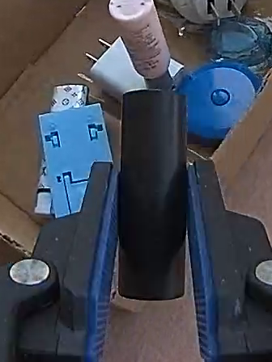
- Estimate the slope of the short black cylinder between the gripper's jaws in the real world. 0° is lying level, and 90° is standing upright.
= 21°.
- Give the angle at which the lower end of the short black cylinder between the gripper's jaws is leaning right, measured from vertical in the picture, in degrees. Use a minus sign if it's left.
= -1
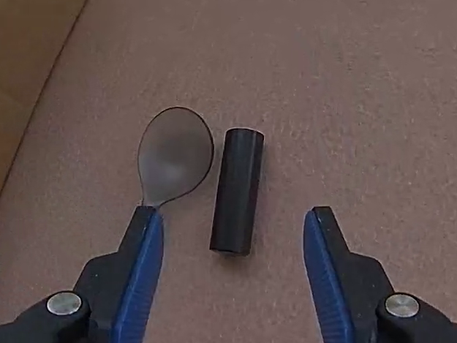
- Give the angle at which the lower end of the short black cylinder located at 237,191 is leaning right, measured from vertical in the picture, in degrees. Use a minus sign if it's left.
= -8
